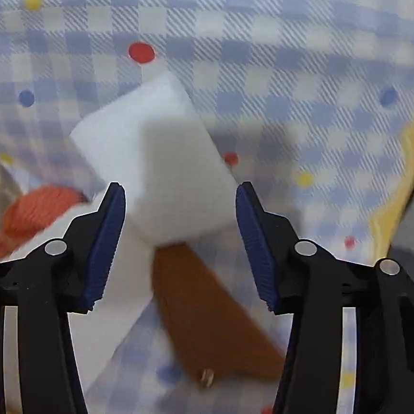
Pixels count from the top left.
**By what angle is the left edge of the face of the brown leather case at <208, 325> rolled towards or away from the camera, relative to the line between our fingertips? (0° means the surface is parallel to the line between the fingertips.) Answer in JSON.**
{"direction": "away", "degrees": 6}

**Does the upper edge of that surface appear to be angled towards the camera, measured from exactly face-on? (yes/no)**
No.

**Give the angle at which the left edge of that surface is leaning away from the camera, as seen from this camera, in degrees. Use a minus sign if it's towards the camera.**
0

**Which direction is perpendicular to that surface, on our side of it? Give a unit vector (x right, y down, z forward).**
(-0.02, -0.58, -0.81)

